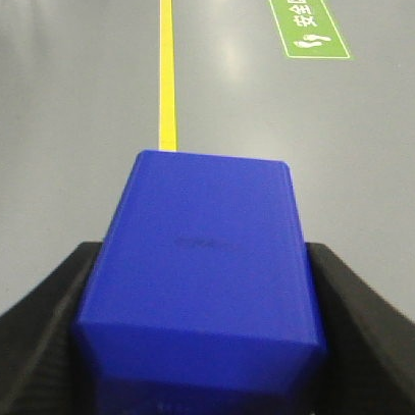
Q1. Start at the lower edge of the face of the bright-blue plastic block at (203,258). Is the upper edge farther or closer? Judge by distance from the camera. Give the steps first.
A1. Normal (right, down, forward): x=0.07, y=-0.85, z=-0.53
Result: Farther.

